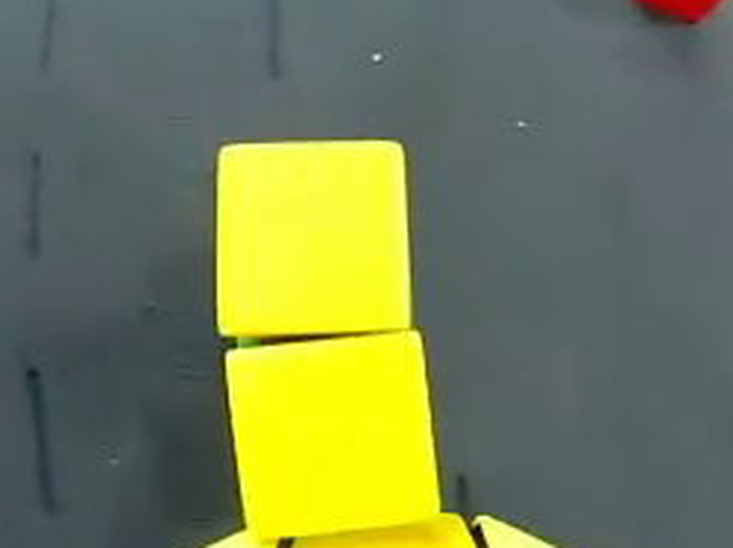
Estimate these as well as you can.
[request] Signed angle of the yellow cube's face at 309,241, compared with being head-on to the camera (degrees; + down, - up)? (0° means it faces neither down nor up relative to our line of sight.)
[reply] -10
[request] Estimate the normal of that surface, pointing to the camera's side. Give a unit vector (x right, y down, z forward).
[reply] [0.09, -0.13, -0.99]
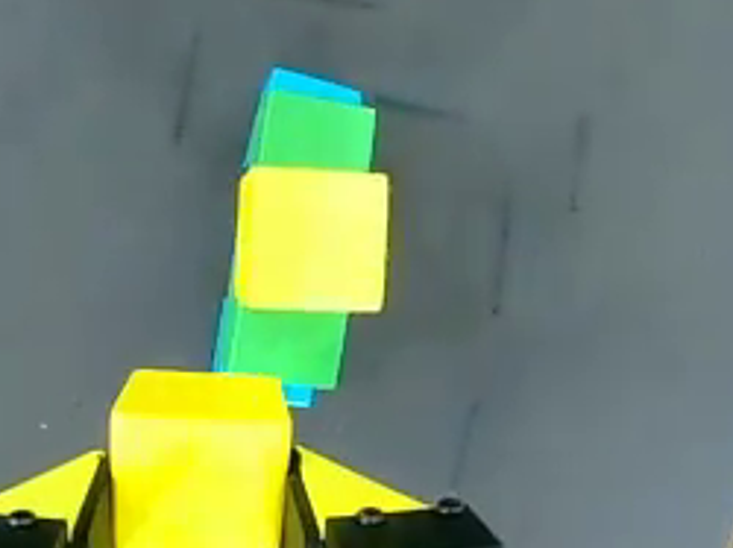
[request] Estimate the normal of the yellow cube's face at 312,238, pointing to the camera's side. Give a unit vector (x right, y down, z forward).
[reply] [0.26, 0.05, -0.96]
